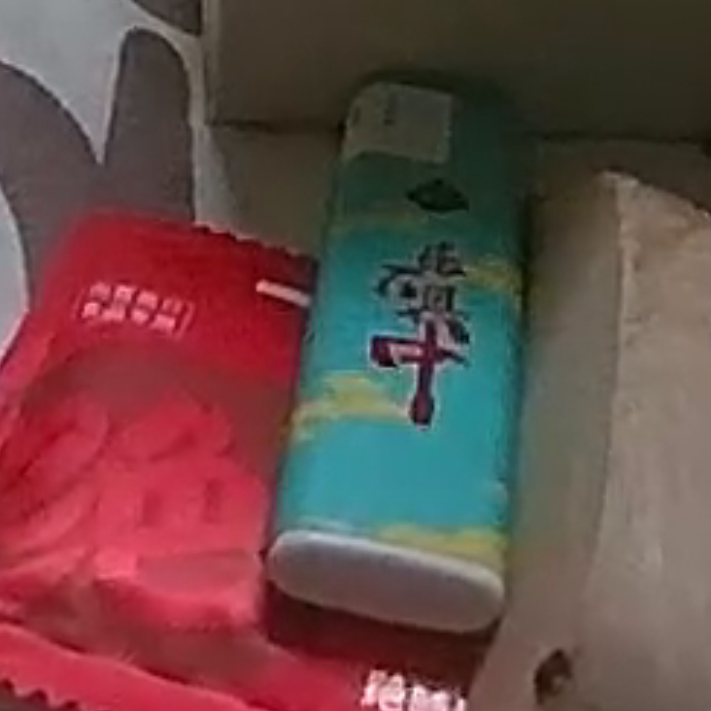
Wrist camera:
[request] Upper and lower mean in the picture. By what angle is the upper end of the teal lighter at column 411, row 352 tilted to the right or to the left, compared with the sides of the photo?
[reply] 6° right
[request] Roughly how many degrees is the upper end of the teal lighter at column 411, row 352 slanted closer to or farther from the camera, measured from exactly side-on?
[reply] 49° farther
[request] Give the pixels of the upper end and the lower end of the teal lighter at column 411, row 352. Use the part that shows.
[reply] column 436, row 81 and column 383, row 623
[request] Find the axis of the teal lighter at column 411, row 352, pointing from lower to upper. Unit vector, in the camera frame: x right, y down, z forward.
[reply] x=0.09, y=-0.67, z=0.74
